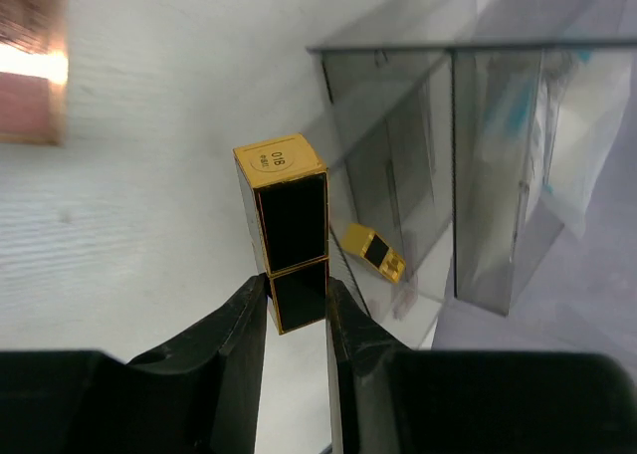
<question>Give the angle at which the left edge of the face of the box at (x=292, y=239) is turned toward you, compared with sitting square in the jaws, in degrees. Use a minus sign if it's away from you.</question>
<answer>24</answer>
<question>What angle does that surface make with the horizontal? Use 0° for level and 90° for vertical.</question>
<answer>29°</answer>
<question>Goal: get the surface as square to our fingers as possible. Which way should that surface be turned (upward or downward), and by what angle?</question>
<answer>turn it 8° downward</answer>
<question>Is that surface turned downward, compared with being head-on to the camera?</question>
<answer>yes</answer>
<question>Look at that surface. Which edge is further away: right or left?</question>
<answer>the right edge</answer>
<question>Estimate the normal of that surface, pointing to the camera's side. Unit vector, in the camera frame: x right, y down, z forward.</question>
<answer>[0.42, 0.59, -0.69]</answer>
